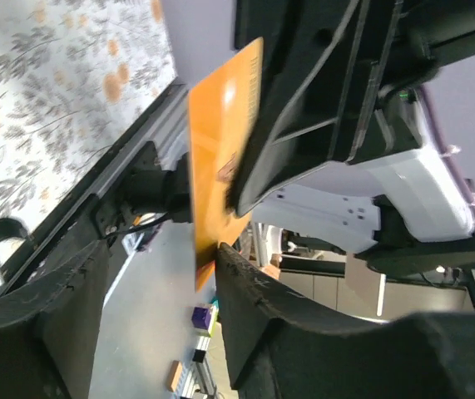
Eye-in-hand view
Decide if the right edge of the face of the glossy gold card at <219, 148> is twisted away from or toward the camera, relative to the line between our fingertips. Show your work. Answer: Normal (right, down, forward): x=0.89, y=0.26, z=-0.37
Line between the fingertips: x=0.98, y=0.00, z=0.20
Result: away
